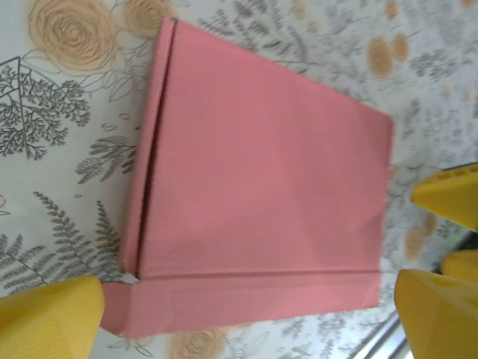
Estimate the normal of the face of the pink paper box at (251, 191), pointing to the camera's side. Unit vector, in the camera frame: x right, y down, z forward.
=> [0.53, -0.04, -0.85]
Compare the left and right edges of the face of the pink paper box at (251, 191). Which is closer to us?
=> The left edge
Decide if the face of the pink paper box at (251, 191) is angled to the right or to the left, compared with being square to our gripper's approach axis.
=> To the right
